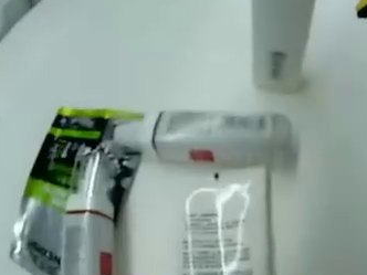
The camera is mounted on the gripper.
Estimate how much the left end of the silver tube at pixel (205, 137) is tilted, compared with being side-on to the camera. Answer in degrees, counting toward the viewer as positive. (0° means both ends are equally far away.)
-14
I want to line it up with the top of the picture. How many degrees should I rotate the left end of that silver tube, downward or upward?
turn it 2° down
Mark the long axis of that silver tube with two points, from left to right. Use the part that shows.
(112, 137) and (298, 143)
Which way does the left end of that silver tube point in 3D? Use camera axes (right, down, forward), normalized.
(-0.95, -0.03, 0.30)
